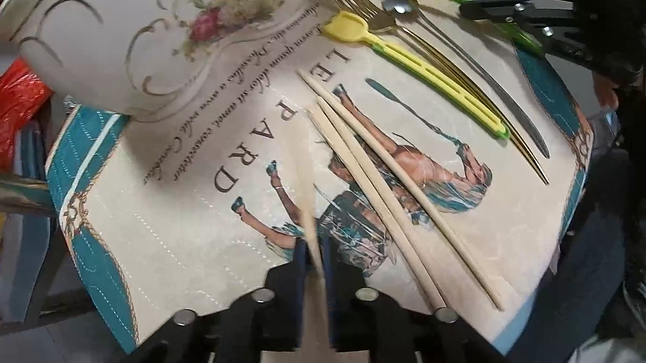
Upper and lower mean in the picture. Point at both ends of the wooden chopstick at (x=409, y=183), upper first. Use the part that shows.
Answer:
(x=297, y=69) and (x=503, y=310)
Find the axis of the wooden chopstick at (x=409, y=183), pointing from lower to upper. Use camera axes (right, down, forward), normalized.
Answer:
(-0.66, -0.74, 0.11)
